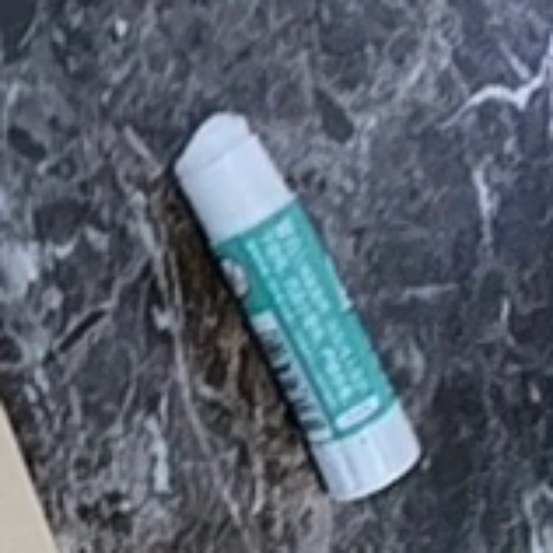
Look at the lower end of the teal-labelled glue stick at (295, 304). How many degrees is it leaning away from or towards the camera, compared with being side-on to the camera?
Away by 7 degrees.
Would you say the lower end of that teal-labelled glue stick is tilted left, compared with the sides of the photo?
No.
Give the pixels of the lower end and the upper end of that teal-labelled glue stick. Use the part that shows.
(380, 489) and (199, 124)
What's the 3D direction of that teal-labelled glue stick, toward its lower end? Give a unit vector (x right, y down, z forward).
(0.47, 0.88, 0.10)
